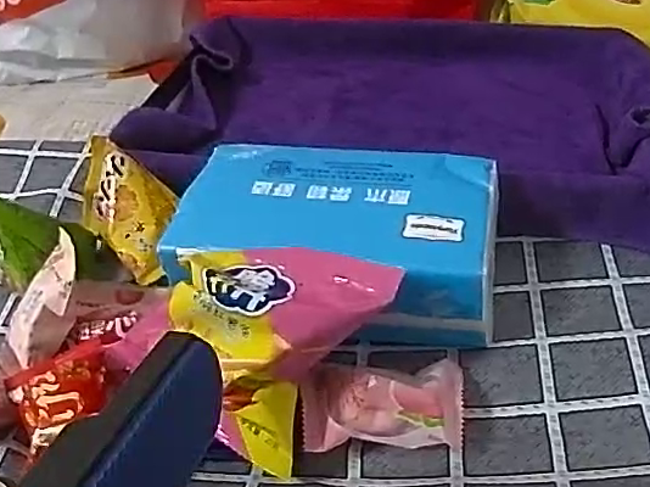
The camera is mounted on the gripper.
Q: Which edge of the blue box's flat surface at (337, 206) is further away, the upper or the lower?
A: Upper.
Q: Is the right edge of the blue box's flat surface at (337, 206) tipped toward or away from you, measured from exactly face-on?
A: Toward.
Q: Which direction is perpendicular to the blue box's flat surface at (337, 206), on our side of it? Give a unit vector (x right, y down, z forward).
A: x=-0.14, y=-0.70, z=-0.70
